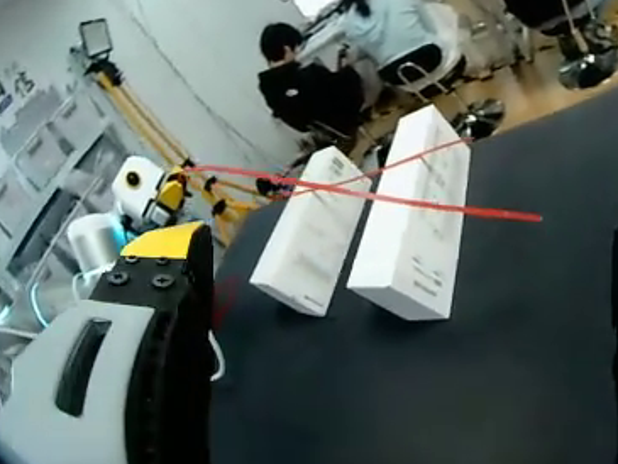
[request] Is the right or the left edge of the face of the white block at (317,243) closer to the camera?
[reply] the left edge
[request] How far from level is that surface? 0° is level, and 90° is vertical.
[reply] 90°
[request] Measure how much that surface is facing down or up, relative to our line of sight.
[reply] 5° up
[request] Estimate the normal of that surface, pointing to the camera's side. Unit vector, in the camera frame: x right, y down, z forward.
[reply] (0.60, -0.09, -0.80)
